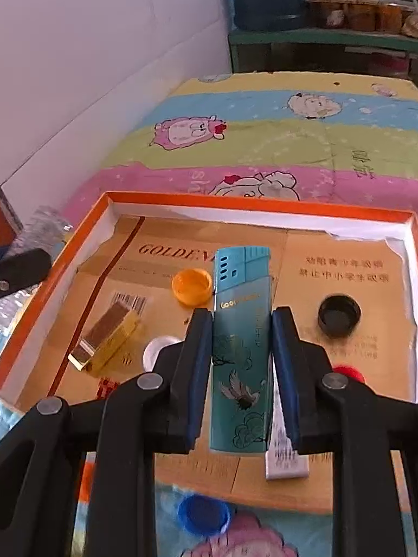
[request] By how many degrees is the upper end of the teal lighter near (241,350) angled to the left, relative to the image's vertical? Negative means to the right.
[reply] 0
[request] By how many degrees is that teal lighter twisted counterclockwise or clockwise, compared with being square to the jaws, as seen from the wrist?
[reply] 0 degrees
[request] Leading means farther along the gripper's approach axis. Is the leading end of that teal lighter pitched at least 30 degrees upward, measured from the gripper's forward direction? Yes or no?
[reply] Yes
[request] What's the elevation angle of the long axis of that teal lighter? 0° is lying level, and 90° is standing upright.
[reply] 20 degrees
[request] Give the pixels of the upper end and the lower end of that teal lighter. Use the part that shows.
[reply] (241,246) and (241,453)
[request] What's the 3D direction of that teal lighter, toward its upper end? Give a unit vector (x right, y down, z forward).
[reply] [0.04, -0.95, 0.31]
